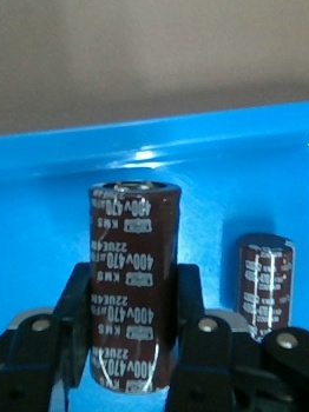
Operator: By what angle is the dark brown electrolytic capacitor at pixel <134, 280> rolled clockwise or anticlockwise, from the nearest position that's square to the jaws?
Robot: 4° clockwise.
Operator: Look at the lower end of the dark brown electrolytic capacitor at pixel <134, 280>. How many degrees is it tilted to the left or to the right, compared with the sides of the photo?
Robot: 2° left.
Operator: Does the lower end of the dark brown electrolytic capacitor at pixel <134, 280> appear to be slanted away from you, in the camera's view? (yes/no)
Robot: Yes.
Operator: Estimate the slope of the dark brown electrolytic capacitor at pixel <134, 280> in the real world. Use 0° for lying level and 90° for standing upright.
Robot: 4°.
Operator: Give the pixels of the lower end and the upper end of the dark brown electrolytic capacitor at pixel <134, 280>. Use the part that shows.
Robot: <129, 393> and <138, 181>
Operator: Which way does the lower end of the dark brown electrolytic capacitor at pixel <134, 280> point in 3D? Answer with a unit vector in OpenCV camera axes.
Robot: x=-0.04, y=0.99, z=0.17
